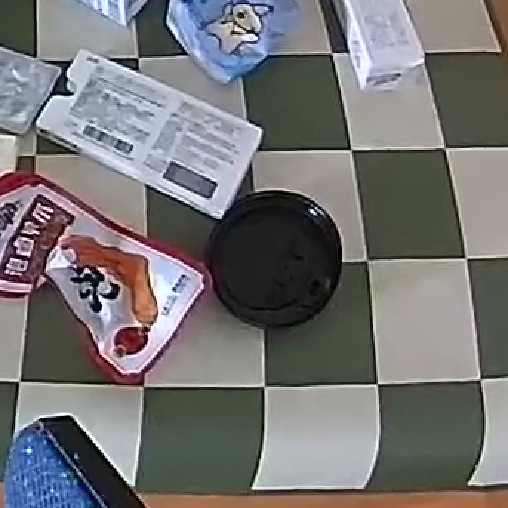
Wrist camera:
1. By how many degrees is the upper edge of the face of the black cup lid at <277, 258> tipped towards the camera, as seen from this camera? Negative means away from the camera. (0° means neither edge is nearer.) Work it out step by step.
Normal (right, down, forward): (0.11, -0.41, -0.91)
Result: -24
